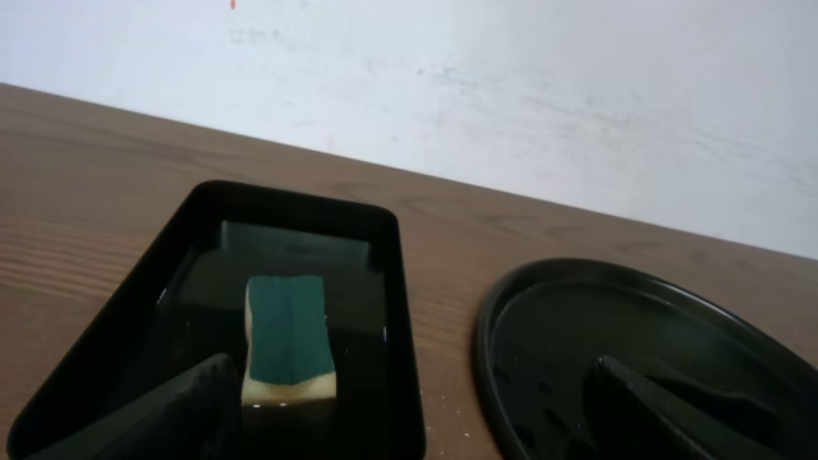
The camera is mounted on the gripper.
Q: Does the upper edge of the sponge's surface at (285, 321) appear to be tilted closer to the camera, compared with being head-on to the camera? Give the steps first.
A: Normal (right, down, forward): [0.19, -0.80, -0.57]
Result: No
